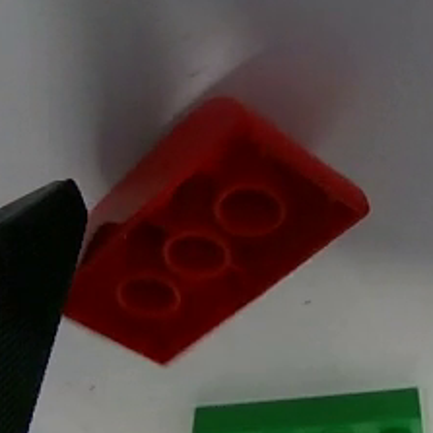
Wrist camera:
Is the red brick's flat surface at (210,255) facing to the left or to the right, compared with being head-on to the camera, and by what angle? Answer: 2° left
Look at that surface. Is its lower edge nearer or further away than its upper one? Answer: further away
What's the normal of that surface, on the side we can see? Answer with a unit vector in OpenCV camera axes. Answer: x=-0.03, y=0.70, z=-0.71
